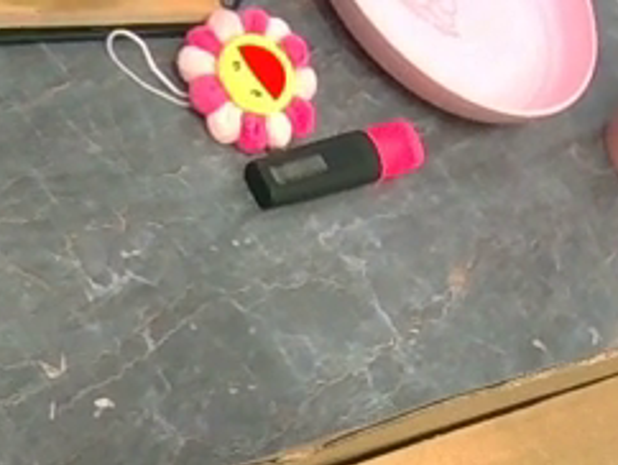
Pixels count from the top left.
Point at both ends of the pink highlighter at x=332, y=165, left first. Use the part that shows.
x=246, y=188 and x=423, y=141
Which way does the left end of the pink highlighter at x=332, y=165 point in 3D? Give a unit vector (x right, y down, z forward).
(-0.71, 0.19, -0.68)
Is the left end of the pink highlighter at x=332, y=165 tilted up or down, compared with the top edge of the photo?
down
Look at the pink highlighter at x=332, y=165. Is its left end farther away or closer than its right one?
closer
